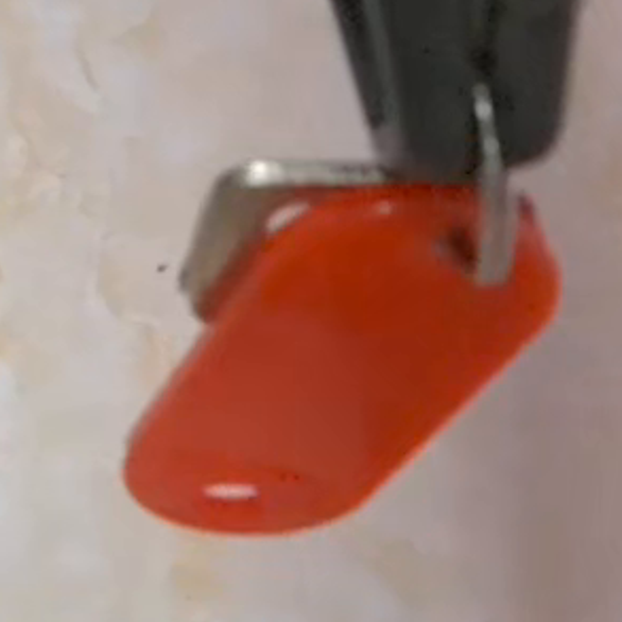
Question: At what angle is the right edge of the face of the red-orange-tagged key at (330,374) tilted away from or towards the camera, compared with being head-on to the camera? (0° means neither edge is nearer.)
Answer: towards the camera by 6 deg

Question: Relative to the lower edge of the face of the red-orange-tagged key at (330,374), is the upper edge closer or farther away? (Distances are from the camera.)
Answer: closer

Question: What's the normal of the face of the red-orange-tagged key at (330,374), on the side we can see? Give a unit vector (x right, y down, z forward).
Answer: x=-0.07, y=0.78, z=-0.62

